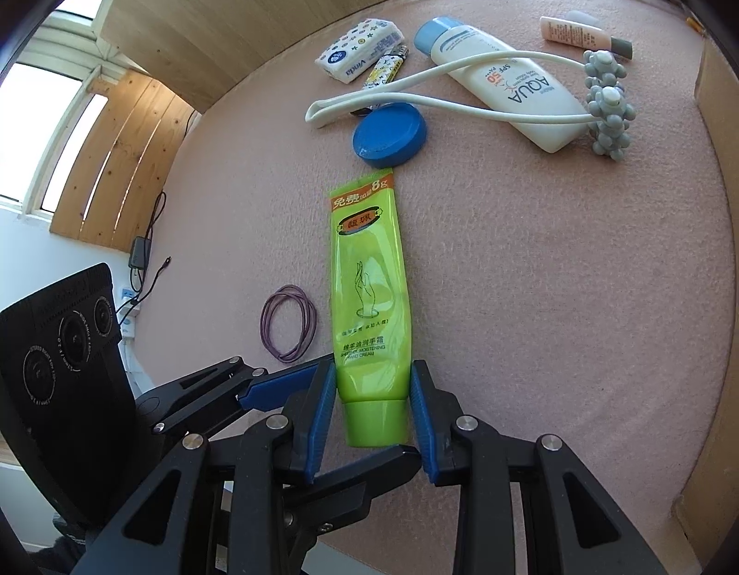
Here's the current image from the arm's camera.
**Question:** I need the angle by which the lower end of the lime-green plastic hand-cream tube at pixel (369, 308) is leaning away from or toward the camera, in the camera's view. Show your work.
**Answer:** Ends: lower (375, 446); upper (362, 169)
Axis, upper to lower (right, down, forward): (0.04, 0.90, -0.44)
Result: 29 degrees toward the camera.

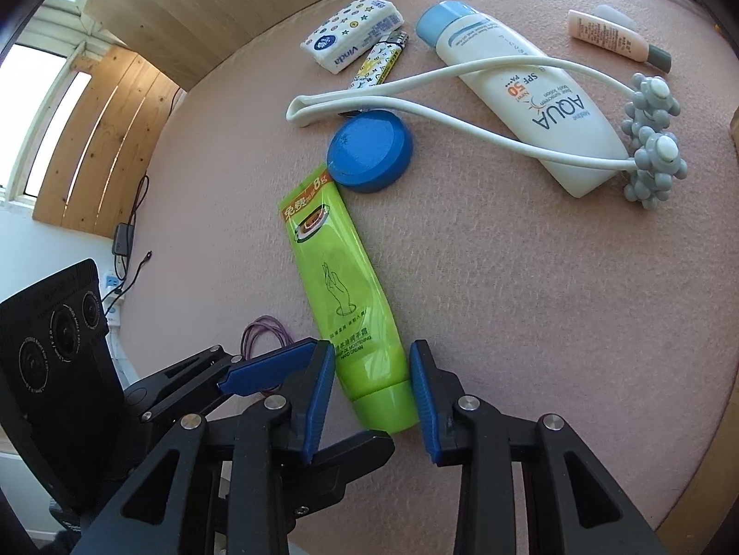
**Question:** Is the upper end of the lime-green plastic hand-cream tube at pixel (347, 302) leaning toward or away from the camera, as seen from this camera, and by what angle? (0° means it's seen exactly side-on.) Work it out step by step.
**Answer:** Ends: upper (303, 171); lower (395, 432)
Axis, lower to upper (right, down, forward): (-0.34, -0.85, 0.40)
Result: 26 degrees away from the camera.

